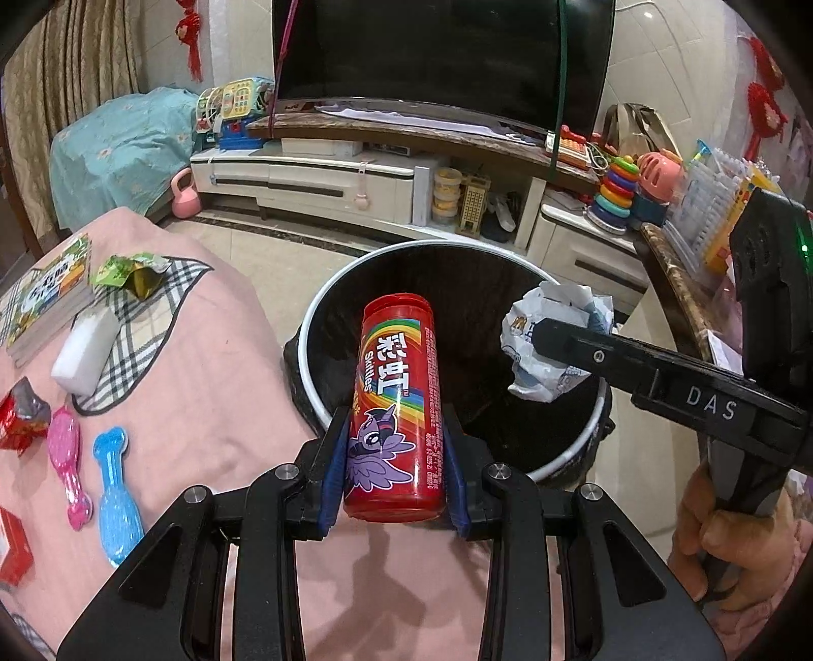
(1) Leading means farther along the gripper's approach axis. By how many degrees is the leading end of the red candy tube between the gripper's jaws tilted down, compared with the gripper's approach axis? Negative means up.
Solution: -36
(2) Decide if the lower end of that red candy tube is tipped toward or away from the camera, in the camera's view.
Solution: toward
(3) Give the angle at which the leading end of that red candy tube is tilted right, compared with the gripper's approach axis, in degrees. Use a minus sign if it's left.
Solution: 3
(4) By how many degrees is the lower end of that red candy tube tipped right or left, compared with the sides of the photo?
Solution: 2° left
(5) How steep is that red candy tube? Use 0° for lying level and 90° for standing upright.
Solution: 1°
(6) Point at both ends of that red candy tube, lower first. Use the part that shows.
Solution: (x=392, y=522) and (x=398, y=293)
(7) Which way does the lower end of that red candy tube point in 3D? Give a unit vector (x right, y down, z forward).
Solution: (0.00, 0.78, -0.63)
